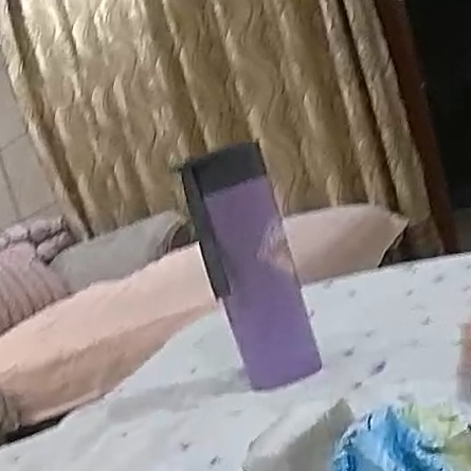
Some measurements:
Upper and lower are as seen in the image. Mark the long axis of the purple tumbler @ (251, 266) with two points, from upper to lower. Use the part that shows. (217, 150) and (288, 383)
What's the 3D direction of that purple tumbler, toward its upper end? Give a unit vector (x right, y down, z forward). [-0.30, -0.95, -0.12]
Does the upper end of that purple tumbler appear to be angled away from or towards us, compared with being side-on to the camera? towards
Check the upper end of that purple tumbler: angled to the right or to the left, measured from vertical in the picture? left
